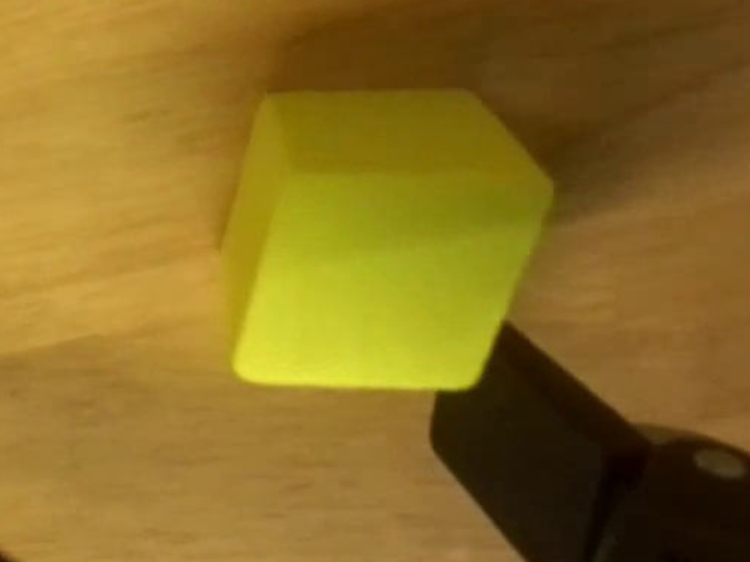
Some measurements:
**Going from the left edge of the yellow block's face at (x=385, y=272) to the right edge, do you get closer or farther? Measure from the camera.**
Farther.

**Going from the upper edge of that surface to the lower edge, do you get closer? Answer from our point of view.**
No.

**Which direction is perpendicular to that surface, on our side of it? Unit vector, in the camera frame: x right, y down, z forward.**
(0.14, 0.45, -0.88)

